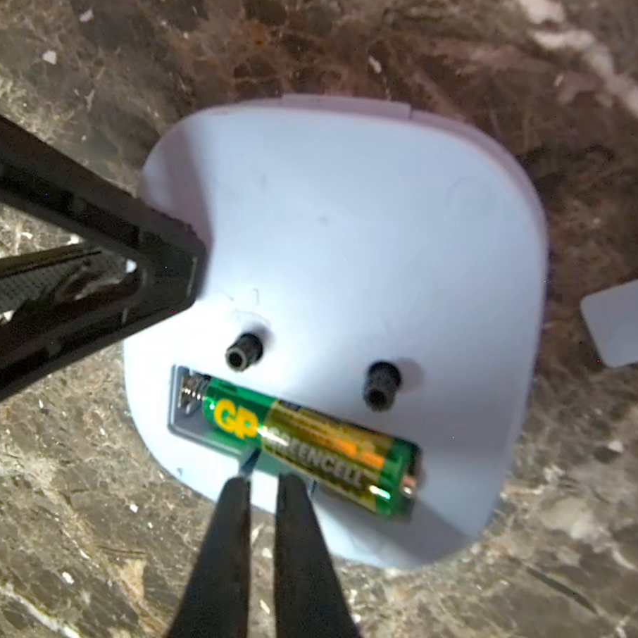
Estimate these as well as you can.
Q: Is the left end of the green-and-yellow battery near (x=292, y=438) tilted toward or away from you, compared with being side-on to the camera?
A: Away.
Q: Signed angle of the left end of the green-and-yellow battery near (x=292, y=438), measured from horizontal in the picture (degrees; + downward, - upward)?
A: -24
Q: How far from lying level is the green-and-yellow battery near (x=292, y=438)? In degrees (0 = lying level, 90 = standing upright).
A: 5°.
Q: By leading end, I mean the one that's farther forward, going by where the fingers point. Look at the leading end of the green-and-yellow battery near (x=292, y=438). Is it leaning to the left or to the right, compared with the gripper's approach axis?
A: Left.
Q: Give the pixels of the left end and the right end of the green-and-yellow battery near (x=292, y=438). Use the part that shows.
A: (x=180, y=388) and (x=415, y=493)
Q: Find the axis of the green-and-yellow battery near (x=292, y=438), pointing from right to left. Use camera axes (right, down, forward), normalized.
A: [-0.92, -0.26, 0.29]
